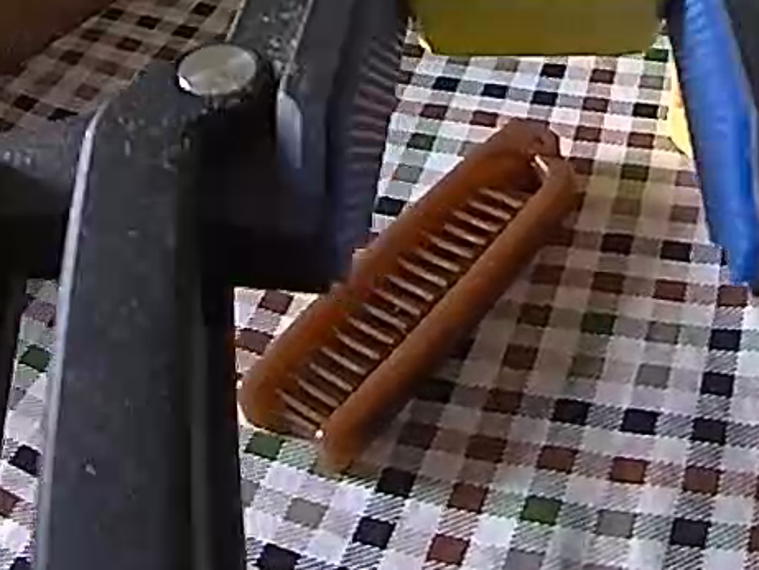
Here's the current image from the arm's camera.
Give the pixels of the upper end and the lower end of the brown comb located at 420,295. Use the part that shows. 561,136 and 272,443
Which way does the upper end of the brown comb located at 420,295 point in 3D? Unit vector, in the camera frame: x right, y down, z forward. x=0.60, y=-0.66, z=0.44
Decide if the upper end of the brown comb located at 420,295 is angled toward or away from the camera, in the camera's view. away from the camera
